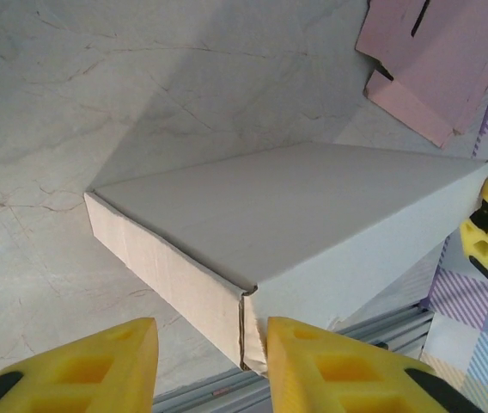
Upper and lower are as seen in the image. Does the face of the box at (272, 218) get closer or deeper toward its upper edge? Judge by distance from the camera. deeper
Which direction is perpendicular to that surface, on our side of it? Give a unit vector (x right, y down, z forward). x=-0.01, y=-0.93, z=-0.36
